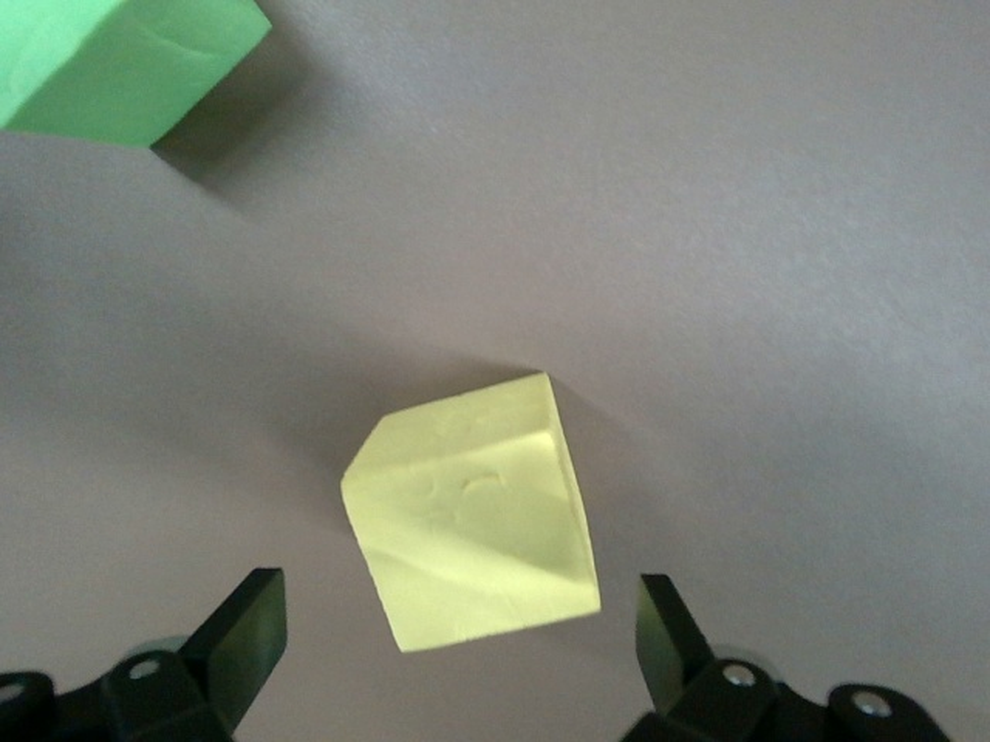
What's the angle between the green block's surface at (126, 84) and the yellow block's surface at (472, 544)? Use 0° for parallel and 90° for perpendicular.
90 degrees

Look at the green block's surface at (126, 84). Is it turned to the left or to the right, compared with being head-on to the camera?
Right

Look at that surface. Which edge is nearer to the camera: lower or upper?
Upper

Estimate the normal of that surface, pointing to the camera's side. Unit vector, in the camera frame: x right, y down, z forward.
(0.61, 0.77, 0.17)

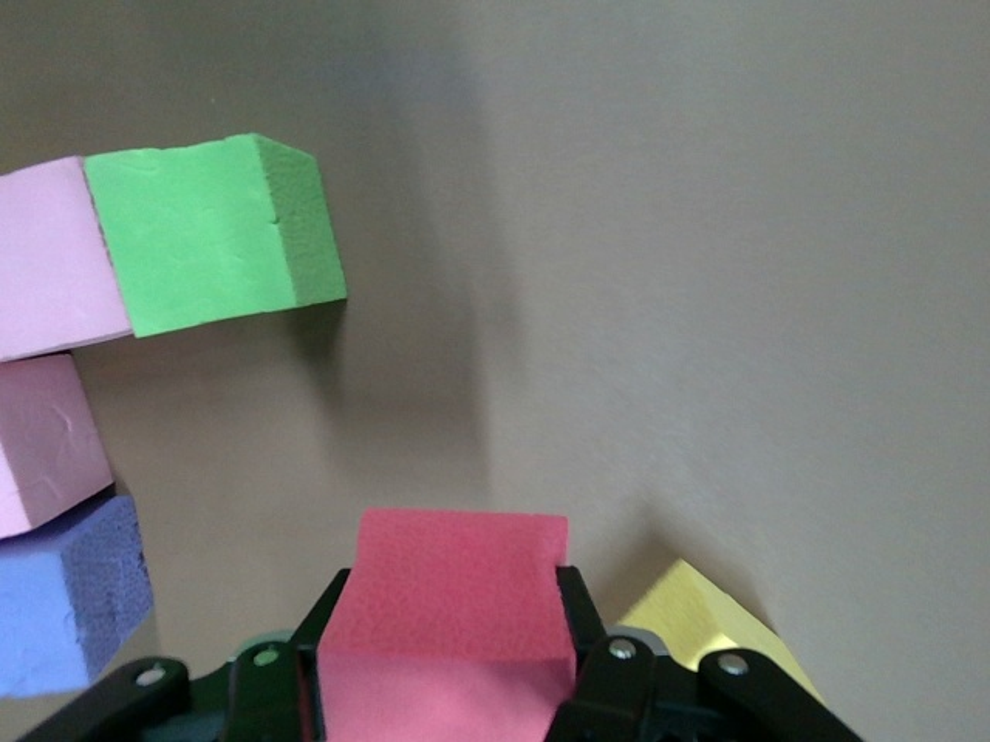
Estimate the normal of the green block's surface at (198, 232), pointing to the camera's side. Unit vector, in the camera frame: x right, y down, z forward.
(-0.03, 0.15, -0.99)

